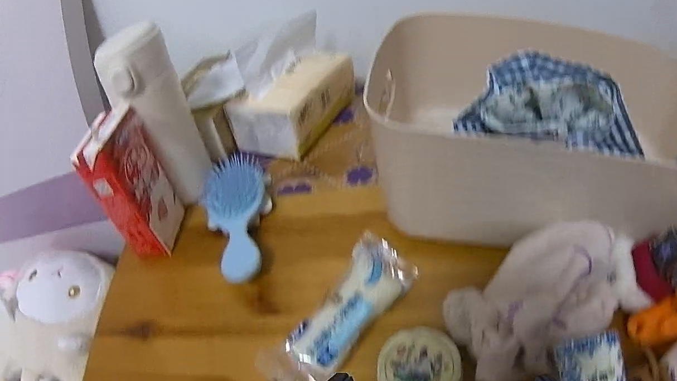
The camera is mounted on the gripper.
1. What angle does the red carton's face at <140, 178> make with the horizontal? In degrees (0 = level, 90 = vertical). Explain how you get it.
Normal (right, down, forward): x=0.98, y=-0.04, z=-0.17
Up: x=-0.16, y=-0.71, z=-0.68
Result: 89 degrees
